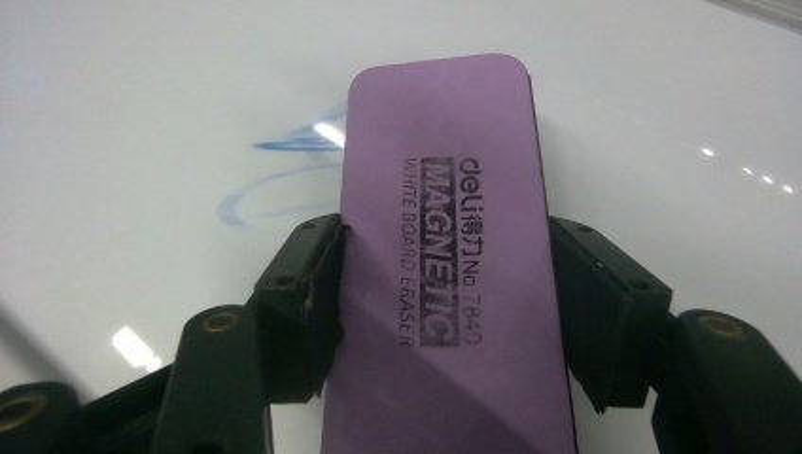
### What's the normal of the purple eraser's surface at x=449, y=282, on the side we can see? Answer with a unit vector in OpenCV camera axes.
(-0.15, -0.31, -0.94)

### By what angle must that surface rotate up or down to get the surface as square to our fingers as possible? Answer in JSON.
{"turn": "down", "degrees": 36}

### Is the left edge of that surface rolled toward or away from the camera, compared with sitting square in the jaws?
away

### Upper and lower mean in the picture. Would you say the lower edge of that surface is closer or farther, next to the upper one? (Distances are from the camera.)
closer

